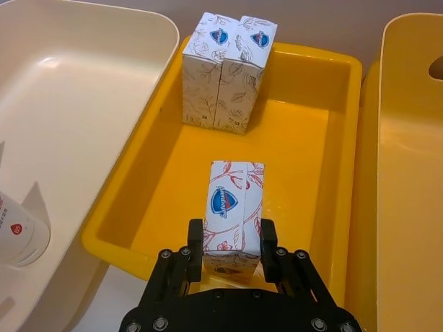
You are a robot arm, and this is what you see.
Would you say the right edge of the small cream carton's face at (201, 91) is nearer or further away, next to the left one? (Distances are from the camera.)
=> nearer
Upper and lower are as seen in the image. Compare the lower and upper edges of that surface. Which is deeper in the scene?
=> lower
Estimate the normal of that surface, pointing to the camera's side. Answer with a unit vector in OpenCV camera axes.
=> (-0.25, 0.84, -0.47)
